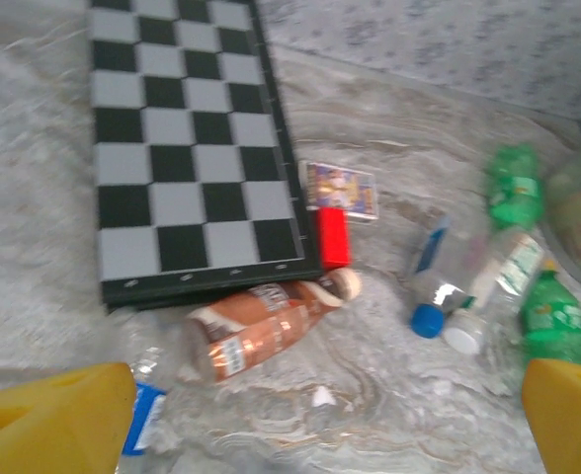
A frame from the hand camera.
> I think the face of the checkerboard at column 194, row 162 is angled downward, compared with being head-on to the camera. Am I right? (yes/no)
no
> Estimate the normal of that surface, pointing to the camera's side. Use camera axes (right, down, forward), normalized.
(0.30, -0.39, -0.87)
